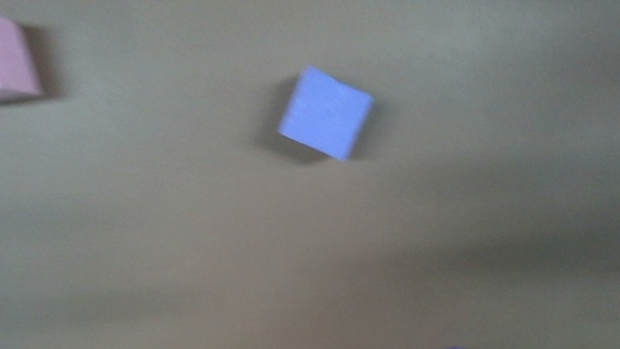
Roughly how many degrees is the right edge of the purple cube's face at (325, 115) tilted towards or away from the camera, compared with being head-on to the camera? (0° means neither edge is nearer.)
away by 7°
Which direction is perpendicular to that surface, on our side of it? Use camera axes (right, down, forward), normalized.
x=0.08, y=0.13, z=-0.99
